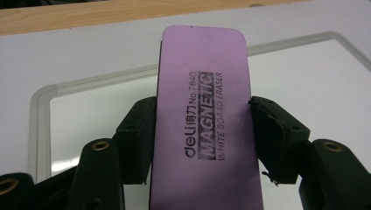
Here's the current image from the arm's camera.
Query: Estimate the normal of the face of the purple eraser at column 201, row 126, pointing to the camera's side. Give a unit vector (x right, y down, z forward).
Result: (0.06, -0.35, -0.93)
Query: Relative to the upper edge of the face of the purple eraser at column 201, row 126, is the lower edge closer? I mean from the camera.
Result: yes
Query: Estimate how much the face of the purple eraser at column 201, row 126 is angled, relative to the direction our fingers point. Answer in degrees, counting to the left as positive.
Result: -4
